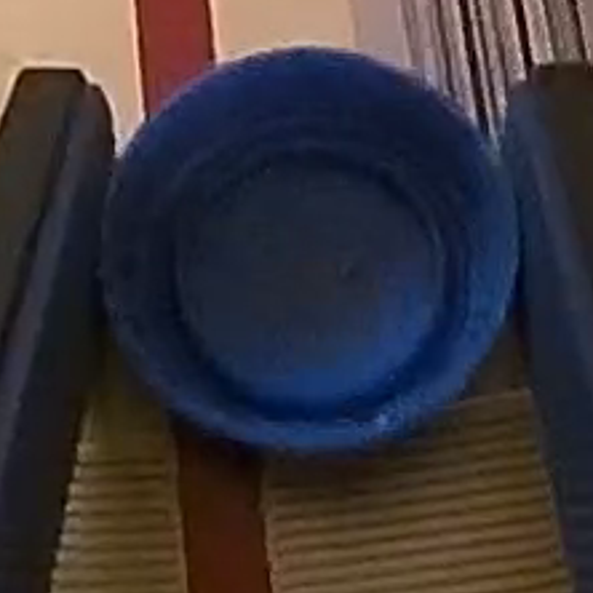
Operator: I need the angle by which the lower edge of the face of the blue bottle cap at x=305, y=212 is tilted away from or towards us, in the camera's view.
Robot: Away by 4°.
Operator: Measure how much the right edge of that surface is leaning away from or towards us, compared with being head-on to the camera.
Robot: Away by 7°.
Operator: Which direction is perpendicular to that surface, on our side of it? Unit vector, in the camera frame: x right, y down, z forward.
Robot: (0.12, 0.12, -0.98)
